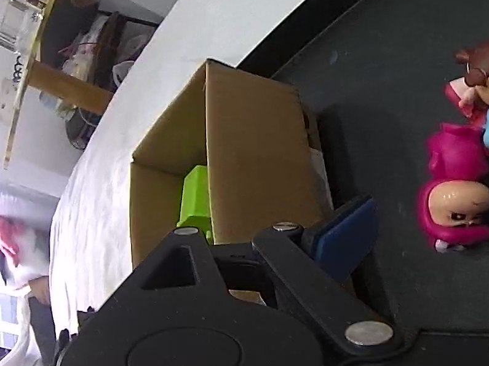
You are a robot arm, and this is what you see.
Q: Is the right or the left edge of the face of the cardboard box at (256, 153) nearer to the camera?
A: left
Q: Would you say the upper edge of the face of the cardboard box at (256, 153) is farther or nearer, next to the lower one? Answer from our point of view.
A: farther
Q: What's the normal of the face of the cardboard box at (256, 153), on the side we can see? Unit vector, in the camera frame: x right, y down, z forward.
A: (0.40, -0.45, -0.80)
